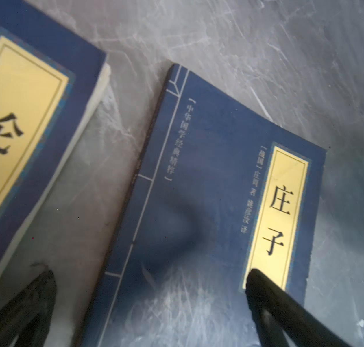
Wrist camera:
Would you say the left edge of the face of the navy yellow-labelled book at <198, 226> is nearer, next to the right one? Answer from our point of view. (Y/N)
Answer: Y
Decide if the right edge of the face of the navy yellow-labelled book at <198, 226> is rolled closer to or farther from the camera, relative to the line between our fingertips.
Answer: Farther
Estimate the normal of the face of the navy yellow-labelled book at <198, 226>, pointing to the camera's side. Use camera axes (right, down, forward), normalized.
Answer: (0.44, -0.04, -0.90)
